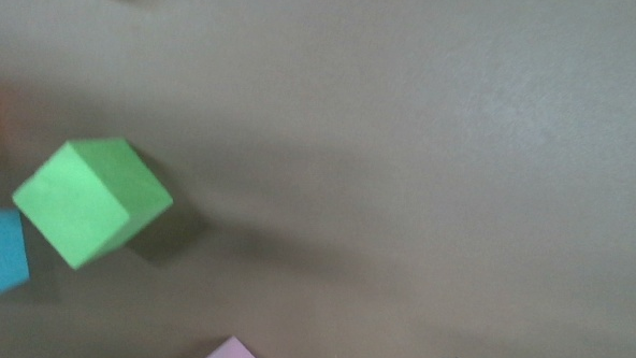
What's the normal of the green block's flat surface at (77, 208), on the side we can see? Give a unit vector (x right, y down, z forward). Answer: x=-0.15, y=0.15, z=-0.98
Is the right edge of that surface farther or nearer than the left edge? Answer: nearer
